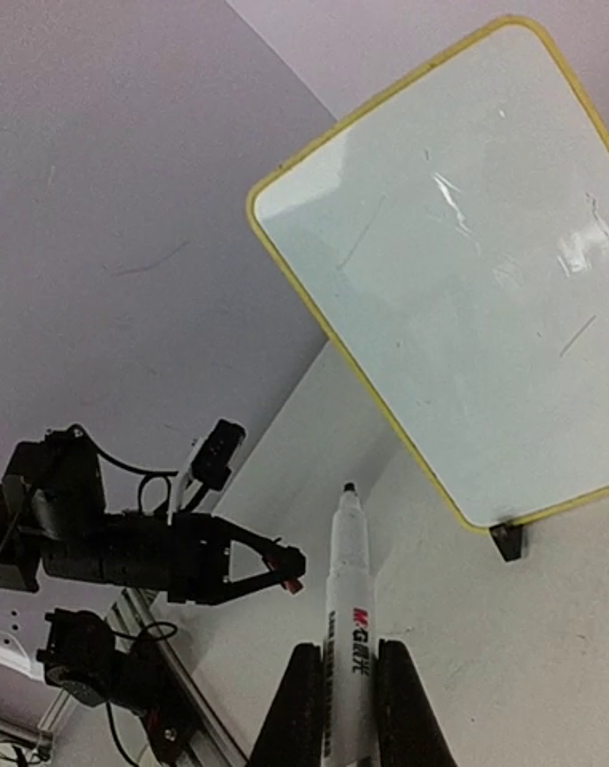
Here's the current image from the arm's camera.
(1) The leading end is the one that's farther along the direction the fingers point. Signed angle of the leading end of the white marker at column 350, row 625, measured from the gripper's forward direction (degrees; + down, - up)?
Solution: 3
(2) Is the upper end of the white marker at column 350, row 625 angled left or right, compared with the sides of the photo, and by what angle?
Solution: 0°
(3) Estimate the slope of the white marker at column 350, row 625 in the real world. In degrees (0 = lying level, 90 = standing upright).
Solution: 14°
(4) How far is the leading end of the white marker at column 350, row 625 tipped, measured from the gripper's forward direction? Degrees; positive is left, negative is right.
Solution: 0
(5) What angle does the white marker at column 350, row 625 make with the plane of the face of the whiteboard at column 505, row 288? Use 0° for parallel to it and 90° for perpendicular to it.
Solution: 74°
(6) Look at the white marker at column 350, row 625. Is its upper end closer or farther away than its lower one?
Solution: farther away
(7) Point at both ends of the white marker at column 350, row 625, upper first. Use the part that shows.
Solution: column 350, row 484 and column 350, row 766
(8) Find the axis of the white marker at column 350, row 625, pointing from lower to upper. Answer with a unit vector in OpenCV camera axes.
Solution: x=0.08, y=-0.39, z=0.92
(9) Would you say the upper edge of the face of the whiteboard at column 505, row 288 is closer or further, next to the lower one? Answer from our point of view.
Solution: closer
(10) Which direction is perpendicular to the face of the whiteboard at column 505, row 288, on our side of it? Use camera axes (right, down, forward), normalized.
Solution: x=-0.33, y=0.45, z=-0.83
